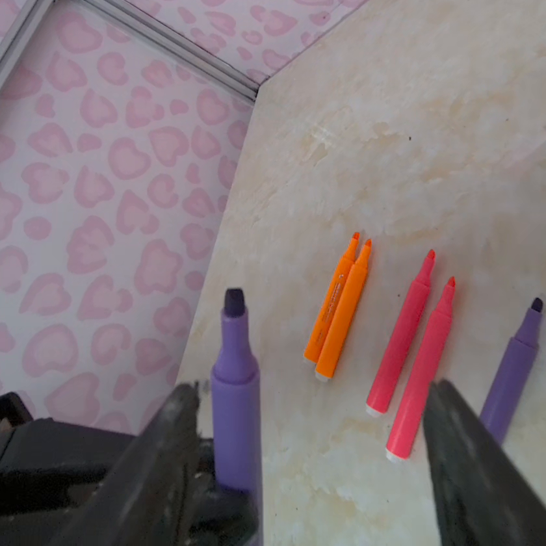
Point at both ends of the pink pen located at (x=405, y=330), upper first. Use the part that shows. (x=434, y=251) and (x=373, y=416)
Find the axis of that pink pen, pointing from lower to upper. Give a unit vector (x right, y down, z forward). (0.40, -0.91, -0.13)
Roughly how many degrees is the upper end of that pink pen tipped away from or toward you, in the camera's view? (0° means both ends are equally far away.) 7° toward me.
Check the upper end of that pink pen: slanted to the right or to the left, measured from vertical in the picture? To the right.
